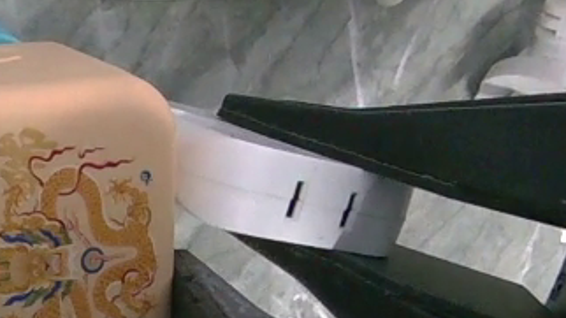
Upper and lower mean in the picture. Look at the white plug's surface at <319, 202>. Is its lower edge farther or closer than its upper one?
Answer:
Farther
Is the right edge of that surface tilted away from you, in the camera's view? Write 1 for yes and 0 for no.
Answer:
1
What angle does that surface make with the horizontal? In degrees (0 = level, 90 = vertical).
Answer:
3 degrees
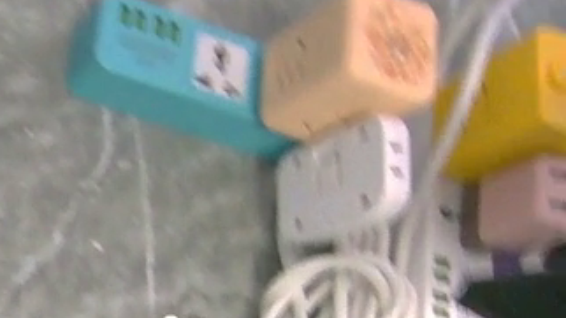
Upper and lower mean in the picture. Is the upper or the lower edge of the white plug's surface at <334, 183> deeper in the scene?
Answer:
Upper
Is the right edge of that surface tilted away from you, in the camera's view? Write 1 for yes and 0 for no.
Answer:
0
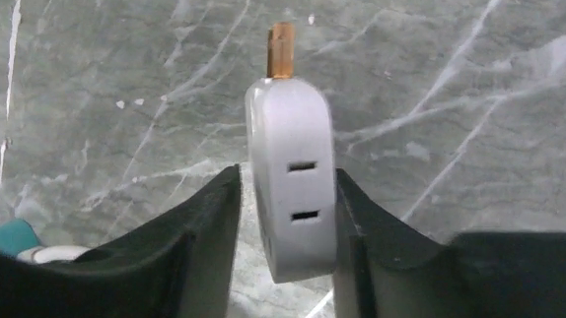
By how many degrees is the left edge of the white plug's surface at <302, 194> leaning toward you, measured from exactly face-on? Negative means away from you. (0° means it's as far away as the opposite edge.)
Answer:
6
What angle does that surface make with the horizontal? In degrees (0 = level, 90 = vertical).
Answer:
28 degrees
